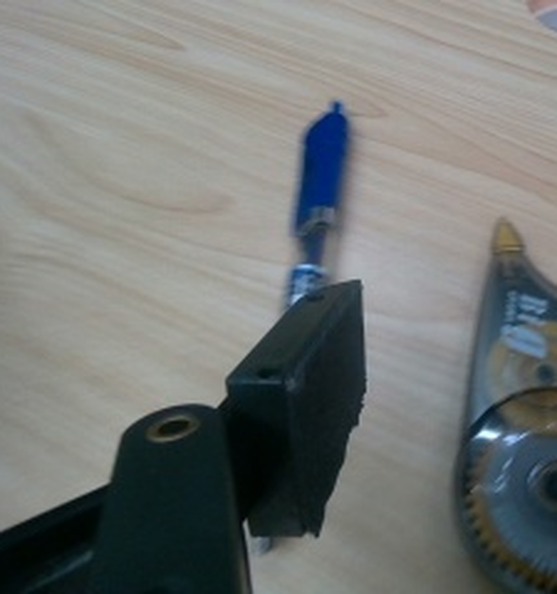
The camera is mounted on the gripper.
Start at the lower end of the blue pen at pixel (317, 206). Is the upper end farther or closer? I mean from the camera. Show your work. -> Ends: upper (332, 101); lower (303, 307)
Axis, lower to upper (right, down, forward): (0.14, -0.86, 0.50)
Result: Farther.
